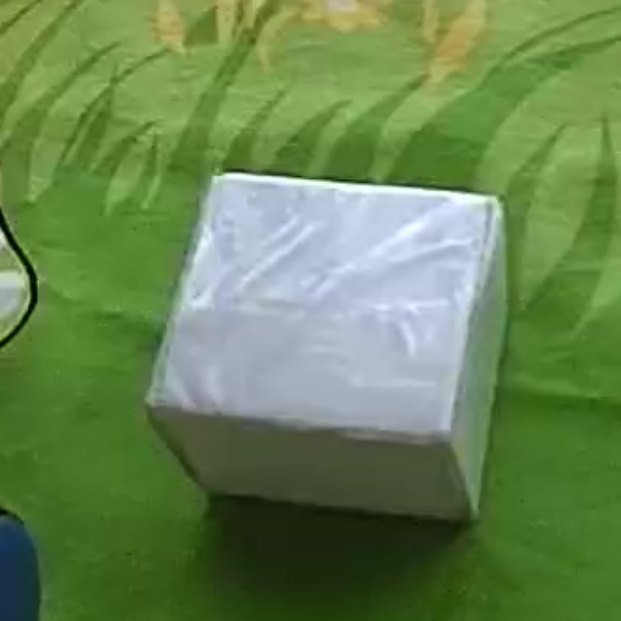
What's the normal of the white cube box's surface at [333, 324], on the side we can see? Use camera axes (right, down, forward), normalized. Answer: (-0.19, -0.47, -0.86)
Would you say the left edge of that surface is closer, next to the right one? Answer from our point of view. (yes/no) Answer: No
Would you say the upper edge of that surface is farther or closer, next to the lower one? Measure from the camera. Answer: Farther
